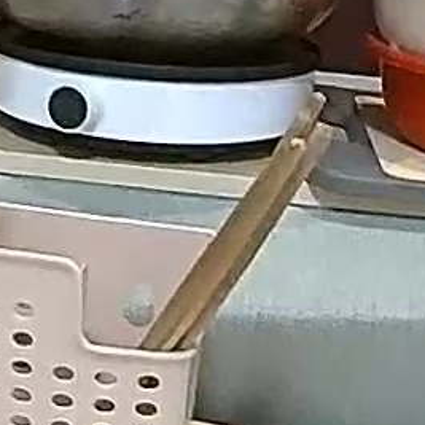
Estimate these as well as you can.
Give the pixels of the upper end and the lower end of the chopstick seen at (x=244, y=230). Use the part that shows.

(x=332, y=101) and (x=154, y=357)

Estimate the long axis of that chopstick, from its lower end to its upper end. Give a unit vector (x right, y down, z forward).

x=0.42, y=-0.65, z=-0.63

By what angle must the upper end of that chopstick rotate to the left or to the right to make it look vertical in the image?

turn it 35° left

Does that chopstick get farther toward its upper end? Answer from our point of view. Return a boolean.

false

